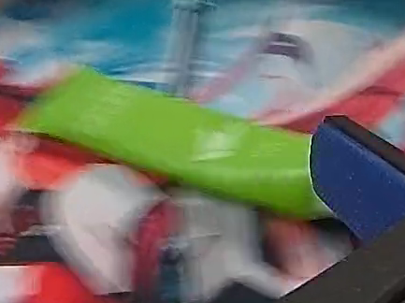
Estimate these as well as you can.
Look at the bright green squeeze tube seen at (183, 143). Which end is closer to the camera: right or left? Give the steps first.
Ends: right (337, 193); left (31, 89)
Axis, left to right (right, down, forward): x=0.73, y=0.25, z=-0.64
Result: Right.
